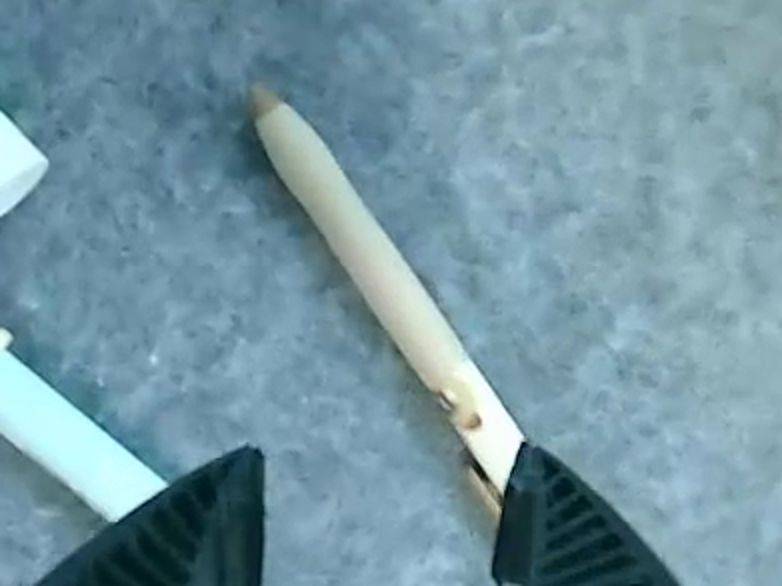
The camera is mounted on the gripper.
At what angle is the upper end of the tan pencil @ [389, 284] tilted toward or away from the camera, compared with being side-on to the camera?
Toward by 5 degrees
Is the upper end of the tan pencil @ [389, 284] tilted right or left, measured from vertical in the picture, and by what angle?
Left by 34 degrees
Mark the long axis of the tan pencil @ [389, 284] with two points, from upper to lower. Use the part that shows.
[255, 86] and [526, 485]
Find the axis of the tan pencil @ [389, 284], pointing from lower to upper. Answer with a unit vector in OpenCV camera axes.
[-0.56, -0.82, -0.09]
